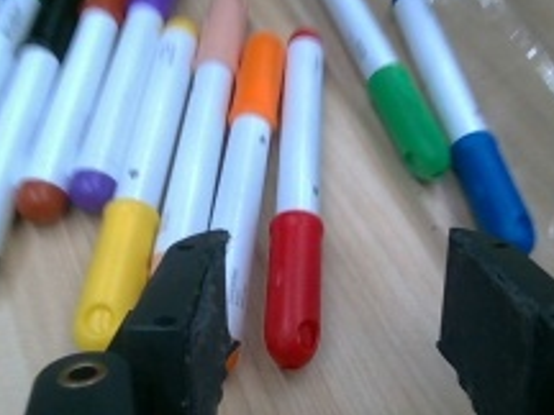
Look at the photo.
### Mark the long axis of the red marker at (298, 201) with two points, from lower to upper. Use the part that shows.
(287, 367) and (310, 29)

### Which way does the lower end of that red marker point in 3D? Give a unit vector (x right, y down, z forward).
[-0.08, 0.83, -0.56]

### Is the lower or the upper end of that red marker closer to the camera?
Lower.

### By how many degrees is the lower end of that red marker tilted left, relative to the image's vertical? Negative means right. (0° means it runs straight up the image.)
4

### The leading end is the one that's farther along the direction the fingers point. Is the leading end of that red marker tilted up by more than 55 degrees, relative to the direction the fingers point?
No.

